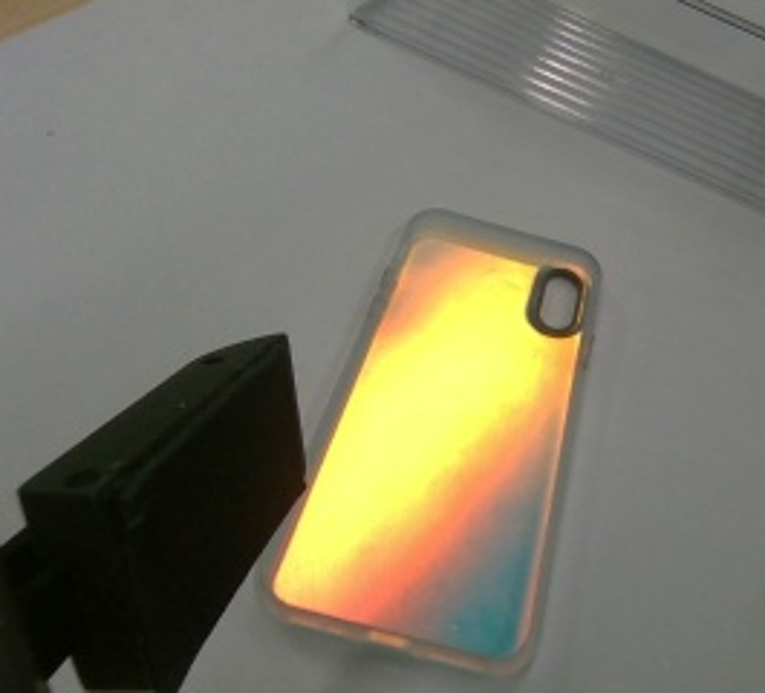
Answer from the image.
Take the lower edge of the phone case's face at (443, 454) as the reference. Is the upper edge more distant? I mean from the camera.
yes
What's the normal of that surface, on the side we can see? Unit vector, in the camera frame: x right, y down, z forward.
(0.00, -0.54, -0.84)
